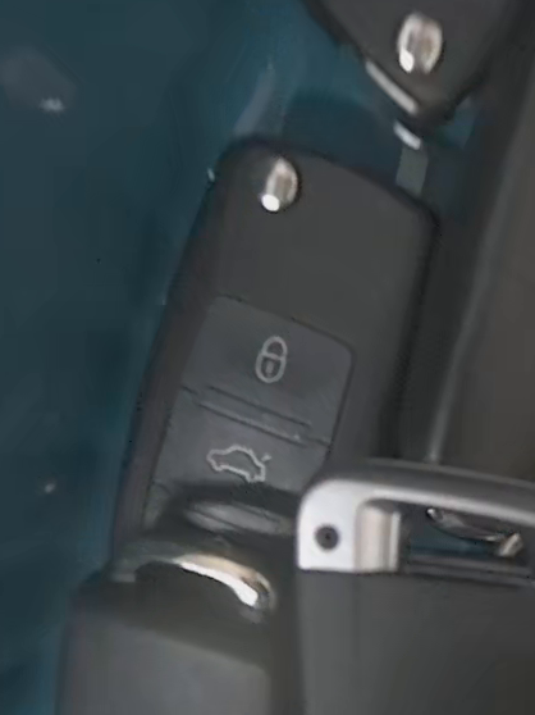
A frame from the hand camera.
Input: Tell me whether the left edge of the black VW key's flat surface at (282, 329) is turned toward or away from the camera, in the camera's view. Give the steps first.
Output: Normal (right, down, forward): x=-0.20, y=0.01, z=-0.98
Result: away
